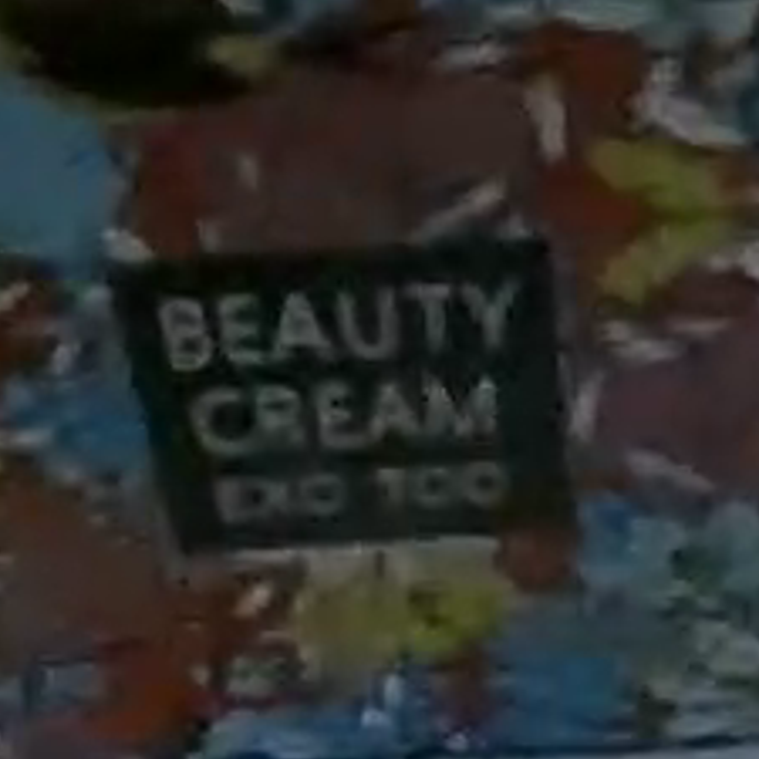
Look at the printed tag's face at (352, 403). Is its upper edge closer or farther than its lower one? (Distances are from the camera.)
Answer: Closer.
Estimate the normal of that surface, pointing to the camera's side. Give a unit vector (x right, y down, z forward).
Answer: [-0.03, 0.69, -0.72]
